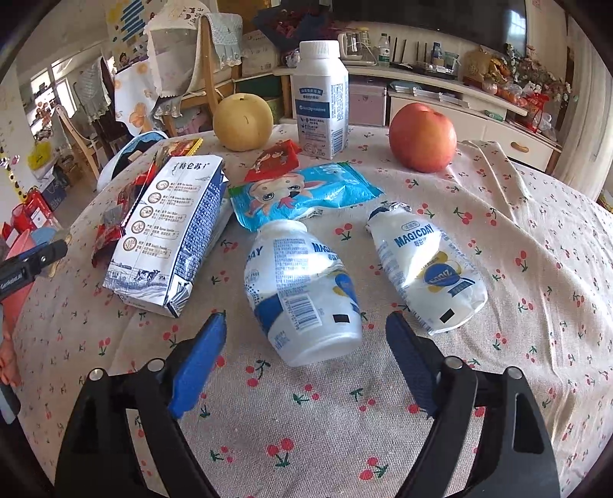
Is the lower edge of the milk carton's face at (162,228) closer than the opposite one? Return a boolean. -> true
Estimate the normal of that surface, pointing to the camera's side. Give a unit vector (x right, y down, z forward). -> (0.22, -0.52, -0.83)
